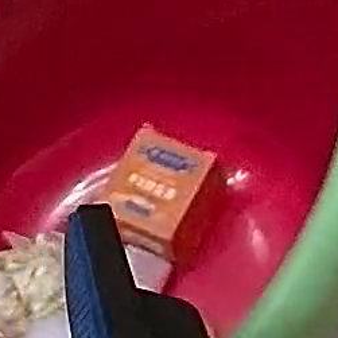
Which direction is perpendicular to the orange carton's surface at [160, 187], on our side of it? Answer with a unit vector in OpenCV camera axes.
x=-0.20, y=-0.38, z=-0.90
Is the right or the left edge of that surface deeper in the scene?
Left.
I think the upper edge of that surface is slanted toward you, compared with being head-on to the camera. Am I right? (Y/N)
N
